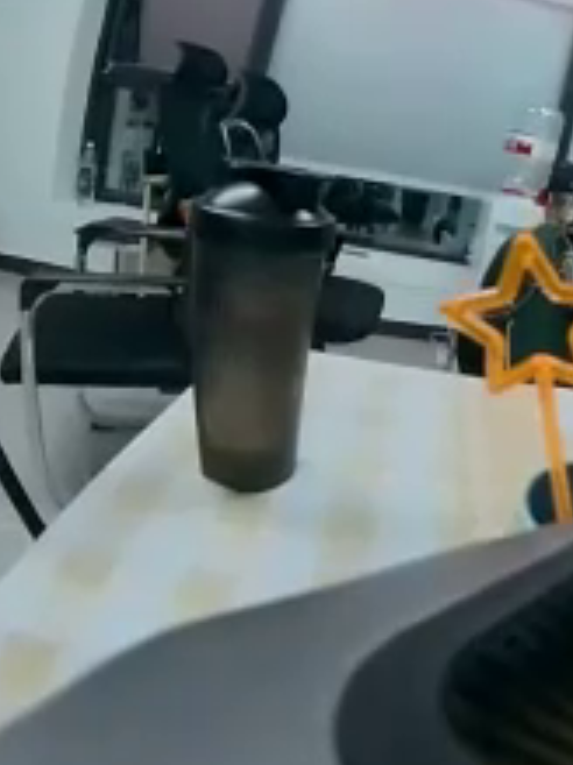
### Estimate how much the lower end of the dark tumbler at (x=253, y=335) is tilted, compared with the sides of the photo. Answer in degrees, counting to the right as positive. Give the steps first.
Ends: lower (x=254, y=491); upper (x=265, y=183)
Result: -2

